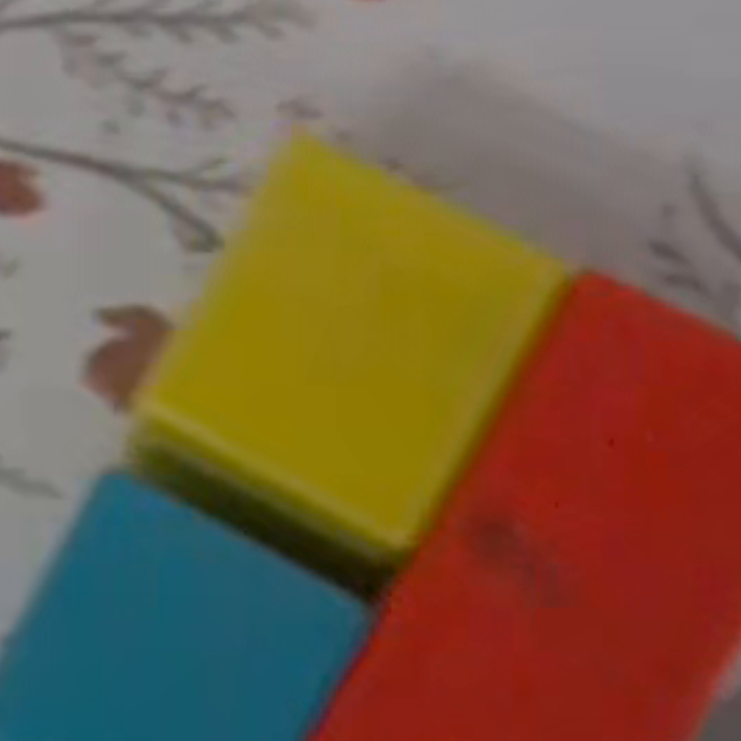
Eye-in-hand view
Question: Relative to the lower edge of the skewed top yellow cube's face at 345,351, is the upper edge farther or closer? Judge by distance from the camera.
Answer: Farther.

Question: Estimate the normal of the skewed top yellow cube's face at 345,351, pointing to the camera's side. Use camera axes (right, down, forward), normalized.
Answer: (0.18, -0.29, -0.94)

